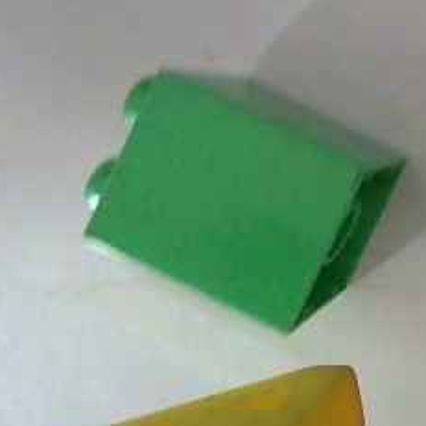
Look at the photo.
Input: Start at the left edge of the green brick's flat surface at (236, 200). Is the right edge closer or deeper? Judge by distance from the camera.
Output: Closer
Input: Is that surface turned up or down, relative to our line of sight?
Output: Down
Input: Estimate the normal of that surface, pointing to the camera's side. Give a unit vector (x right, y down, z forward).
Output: x=-0.48, y=0.14, z=-0.87
